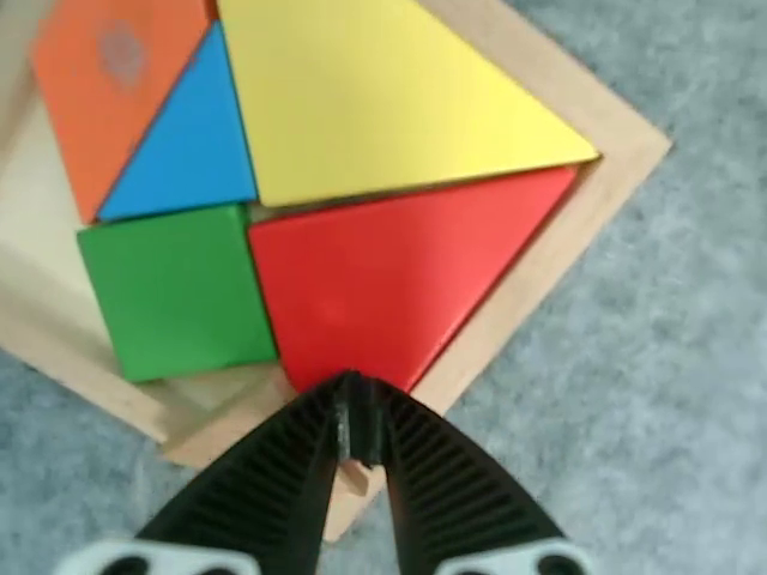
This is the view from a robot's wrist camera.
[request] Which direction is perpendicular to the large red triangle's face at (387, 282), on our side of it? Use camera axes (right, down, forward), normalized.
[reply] x=-0.02, y=0.28, z=-0.96
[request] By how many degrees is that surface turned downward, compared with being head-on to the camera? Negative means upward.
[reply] 15
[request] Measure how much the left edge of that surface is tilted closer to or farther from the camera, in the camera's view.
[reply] 1° farther
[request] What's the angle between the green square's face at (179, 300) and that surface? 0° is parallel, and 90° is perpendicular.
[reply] 2°
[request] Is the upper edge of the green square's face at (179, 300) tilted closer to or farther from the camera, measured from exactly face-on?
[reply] closer
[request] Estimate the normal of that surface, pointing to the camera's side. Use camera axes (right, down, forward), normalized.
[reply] x=-0.05, y=0.28, z=-0.96
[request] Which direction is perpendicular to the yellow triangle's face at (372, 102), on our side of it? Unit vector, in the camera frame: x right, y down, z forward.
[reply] x=-0.03, y=0.25, z=-0.97
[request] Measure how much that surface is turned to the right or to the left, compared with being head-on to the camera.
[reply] 3° left
